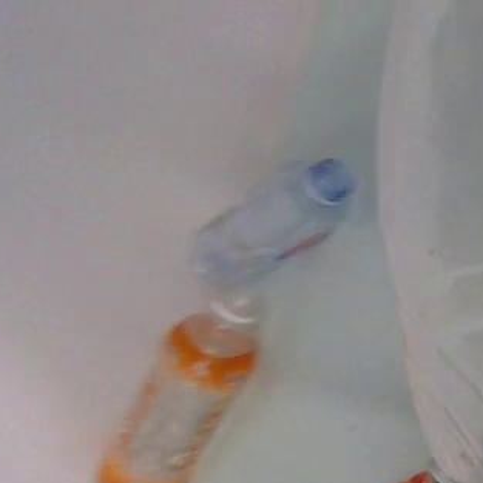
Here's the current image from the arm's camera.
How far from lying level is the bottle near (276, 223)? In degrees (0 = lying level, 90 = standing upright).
2 deg
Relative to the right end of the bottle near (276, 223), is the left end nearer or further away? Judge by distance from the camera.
Further away
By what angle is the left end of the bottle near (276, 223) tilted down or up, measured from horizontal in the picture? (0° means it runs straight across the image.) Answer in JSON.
{"direction": "down", "degrees": 35}
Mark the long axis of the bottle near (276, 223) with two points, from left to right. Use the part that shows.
(199, 276) and (350, 172)
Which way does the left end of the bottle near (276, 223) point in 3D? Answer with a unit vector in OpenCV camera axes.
(-0.52, 0.41, 0.75)
